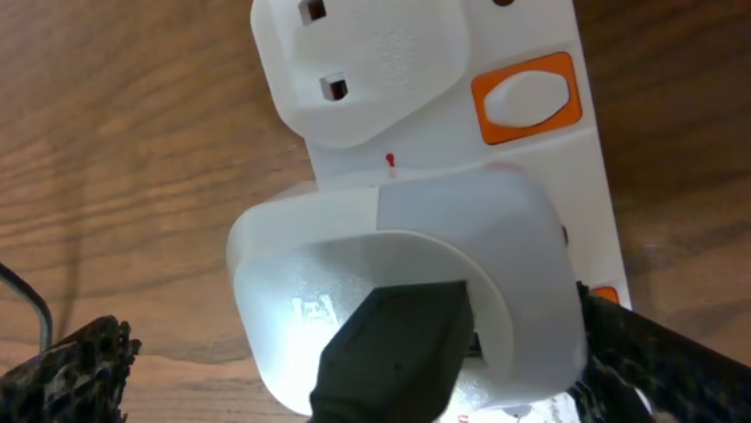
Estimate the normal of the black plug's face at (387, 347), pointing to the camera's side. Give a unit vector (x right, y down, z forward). x=-0.18, y=-0.96, z=-0.21
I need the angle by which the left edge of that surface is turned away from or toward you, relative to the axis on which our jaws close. away by 12°
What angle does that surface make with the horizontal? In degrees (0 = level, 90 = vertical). 87°
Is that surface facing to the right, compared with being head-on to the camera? no
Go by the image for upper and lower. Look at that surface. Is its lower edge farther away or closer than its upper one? closer
